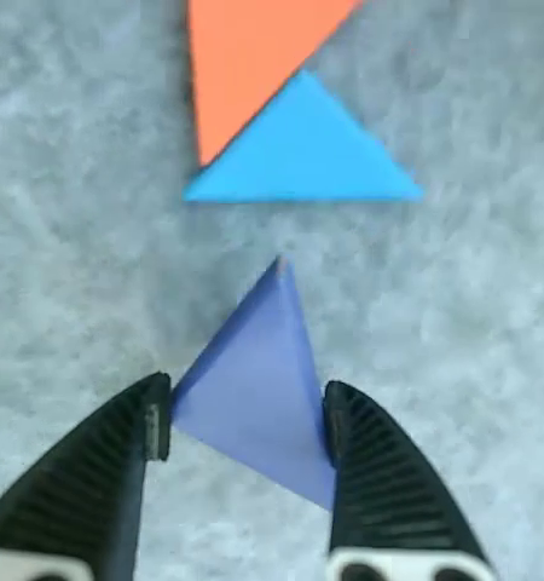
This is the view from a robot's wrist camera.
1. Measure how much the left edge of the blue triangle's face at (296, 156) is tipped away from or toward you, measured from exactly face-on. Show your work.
Normal (right, down, forward): [0.02, 0.50, -0.86]
Result: toward by 4 degrees
